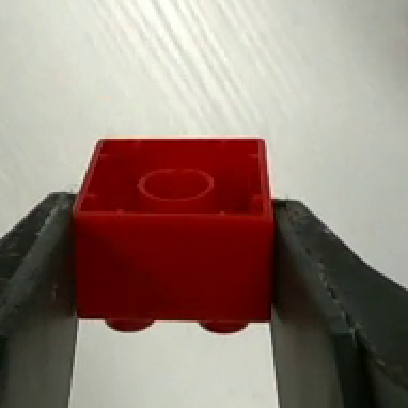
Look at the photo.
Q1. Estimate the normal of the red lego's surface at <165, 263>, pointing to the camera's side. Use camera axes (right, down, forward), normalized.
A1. x=-0.03, y=0.40, z=-0.91

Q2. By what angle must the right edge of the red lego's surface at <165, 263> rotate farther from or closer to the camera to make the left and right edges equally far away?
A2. turn it 4 deg farther from the camera

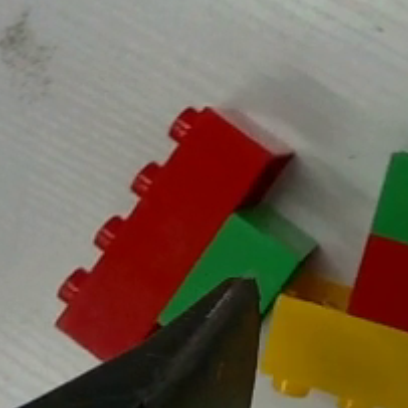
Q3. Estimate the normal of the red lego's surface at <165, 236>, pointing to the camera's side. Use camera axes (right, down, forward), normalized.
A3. x=-0.28, y=0.08, z=-0.96

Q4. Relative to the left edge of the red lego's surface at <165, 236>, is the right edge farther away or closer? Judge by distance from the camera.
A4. closer

